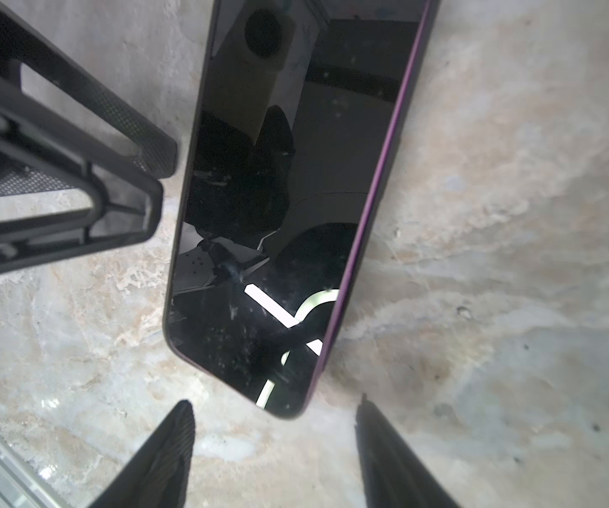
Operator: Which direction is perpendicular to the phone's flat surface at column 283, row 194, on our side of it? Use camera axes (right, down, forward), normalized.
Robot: [-0.27, 0.12, -0.96]
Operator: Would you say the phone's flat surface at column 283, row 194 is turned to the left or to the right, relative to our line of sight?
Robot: Left
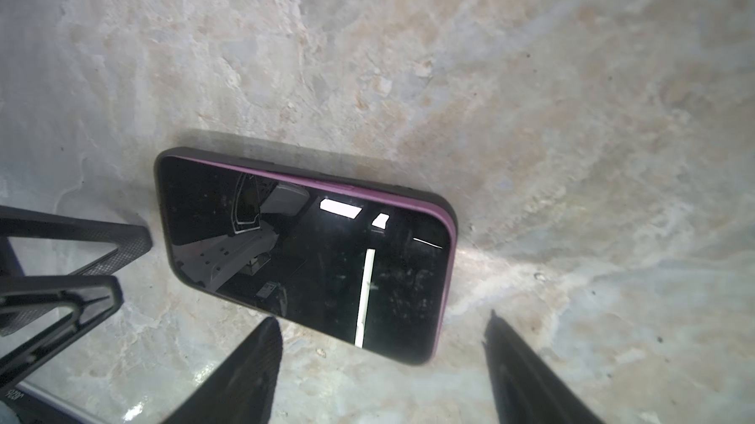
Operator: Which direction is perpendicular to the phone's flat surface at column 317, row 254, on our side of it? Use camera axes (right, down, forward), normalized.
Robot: [-0.26, 0.39, -0.88]
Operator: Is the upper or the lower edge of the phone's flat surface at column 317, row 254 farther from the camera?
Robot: Lower
